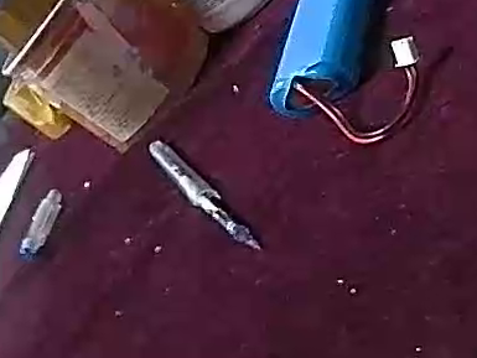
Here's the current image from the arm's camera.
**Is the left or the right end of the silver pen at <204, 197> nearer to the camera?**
Right

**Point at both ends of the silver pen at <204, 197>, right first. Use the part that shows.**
<258, 250> and <151, 143>

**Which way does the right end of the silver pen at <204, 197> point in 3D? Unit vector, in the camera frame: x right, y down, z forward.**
(0.35, 0.29, -0.89)

